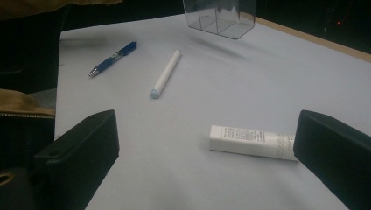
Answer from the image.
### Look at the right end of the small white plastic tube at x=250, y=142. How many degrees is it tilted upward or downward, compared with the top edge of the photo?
9 degrees downward.

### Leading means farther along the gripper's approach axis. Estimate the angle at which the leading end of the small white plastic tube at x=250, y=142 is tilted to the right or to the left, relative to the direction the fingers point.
75 degrees to the left.

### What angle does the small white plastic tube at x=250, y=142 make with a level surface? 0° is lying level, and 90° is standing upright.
2 degrees.

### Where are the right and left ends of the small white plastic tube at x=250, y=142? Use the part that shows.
x=297, y=150 and x=210, y=136

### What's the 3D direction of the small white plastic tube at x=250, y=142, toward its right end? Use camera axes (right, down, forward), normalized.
[0.97, 0.12, -0.22]

